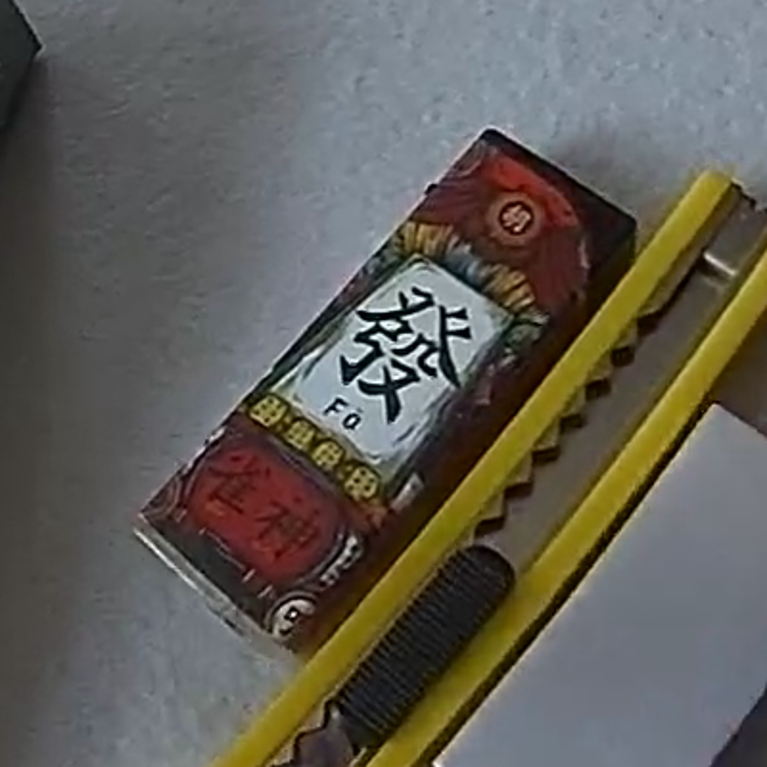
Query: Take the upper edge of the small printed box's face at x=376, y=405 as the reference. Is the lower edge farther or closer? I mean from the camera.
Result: closer
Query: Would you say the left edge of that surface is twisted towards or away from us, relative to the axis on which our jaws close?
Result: away from us
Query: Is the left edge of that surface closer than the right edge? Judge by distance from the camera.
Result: no
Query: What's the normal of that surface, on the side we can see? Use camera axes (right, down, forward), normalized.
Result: [-0.14, -0.34, -0.93]
